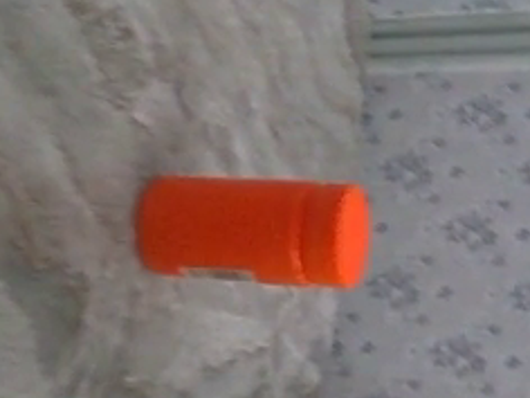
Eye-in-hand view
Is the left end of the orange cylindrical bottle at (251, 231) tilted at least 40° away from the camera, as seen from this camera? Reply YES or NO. NO
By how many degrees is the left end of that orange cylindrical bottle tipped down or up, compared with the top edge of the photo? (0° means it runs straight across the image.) Up by 5°
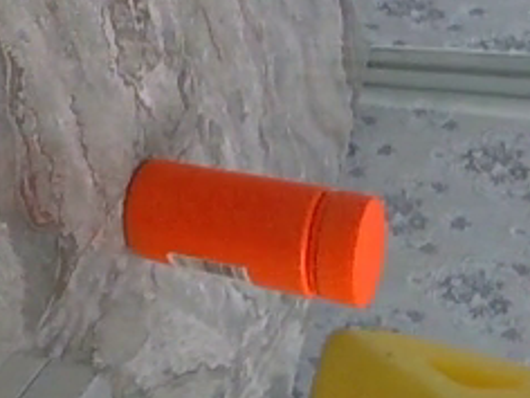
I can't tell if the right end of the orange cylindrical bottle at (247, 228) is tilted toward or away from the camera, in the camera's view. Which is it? Toward the camera
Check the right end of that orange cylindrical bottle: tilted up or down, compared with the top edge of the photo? Down
